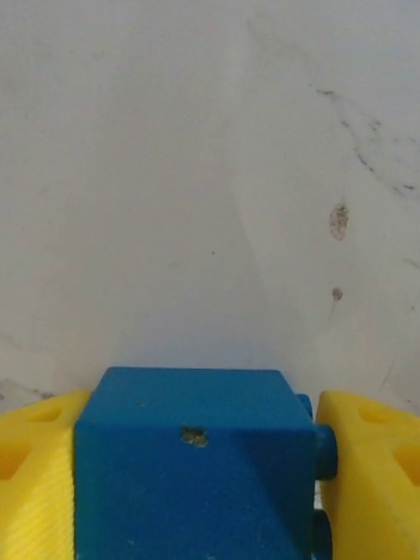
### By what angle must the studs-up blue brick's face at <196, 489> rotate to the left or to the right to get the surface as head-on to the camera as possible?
0 degrees.

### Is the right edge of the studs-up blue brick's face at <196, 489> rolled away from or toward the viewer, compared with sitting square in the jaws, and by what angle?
Away by 2 degrees.

